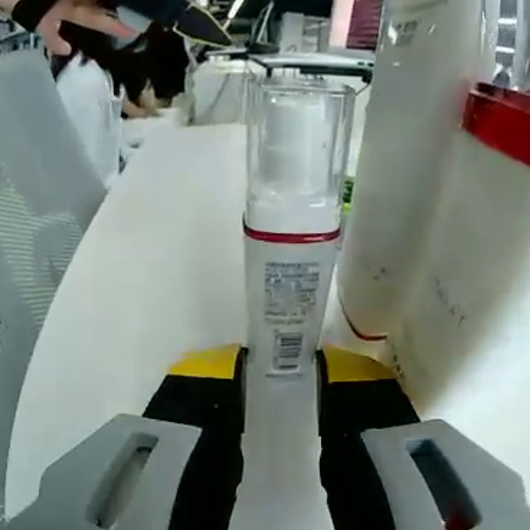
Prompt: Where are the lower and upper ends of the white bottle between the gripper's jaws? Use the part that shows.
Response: (281, 375) and (299, 80)

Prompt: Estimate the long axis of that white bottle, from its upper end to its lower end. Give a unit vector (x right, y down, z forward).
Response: (-0.02, 0.83, 0.56)

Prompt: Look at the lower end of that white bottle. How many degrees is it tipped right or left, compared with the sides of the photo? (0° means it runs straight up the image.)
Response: 4° left

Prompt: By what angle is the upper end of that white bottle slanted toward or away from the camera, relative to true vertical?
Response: 6° away

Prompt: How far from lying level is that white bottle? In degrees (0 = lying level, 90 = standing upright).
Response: 84°

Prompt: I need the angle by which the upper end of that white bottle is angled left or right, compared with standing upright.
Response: 1° left

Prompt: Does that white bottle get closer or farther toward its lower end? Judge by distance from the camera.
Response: farther

